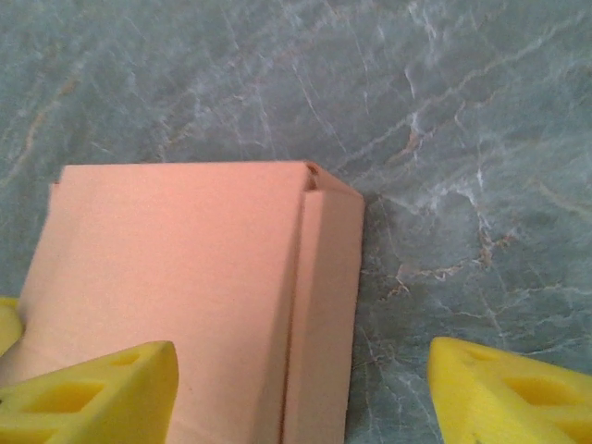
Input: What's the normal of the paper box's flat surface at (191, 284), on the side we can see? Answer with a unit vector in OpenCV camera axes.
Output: x=-0.50, y=-0.20, z=-0.84
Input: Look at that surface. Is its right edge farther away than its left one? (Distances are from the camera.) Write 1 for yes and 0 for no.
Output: 0
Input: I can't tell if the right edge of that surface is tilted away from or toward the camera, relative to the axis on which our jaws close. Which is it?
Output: toward the camera
